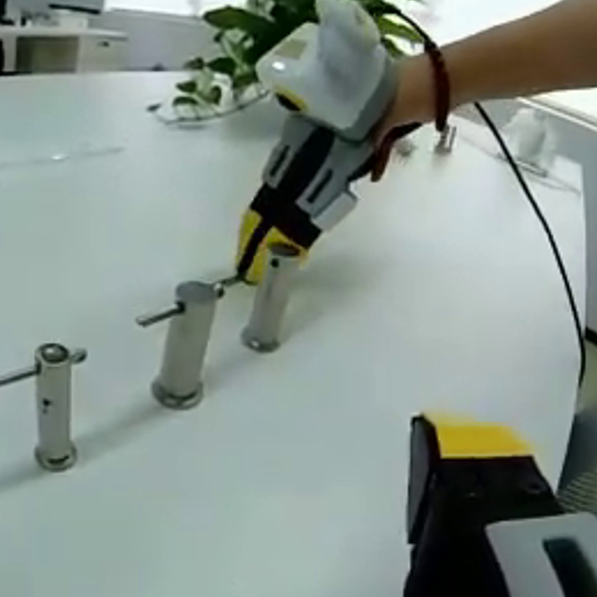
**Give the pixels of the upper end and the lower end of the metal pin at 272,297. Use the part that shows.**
286,243 and 256,351

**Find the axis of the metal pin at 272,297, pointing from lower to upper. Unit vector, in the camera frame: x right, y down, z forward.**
(0.25, -0.85, -0.47)

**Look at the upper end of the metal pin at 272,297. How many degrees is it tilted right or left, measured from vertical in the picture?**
15° right.

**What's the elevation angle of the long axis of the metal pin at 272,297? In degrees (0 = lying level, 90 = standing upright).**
88°.

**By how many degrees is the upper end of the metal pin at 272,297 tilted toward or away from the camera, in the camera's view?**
29° toward.

